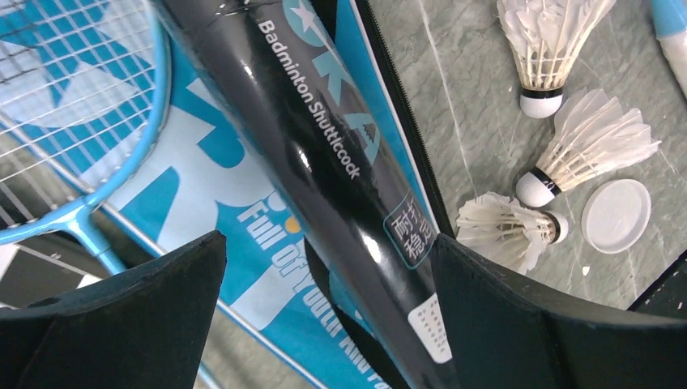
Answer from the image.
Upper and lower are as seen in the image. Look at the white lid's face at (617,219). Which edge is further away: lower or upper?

The lower edge.

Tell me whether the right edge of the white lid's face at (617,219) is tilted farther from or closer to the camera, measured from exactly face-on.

Farther from the camera.

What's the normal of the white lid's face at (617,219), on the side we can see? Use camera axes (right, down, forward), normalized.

(0.22, 0.25, -0.94)

